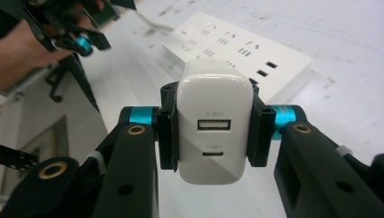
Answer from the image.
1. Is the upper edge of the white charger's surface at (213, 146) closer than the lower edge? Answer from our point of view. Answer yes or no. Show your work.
Normal (right, down, forward): (-0.02, 0.42, -0.91)
Result: yes
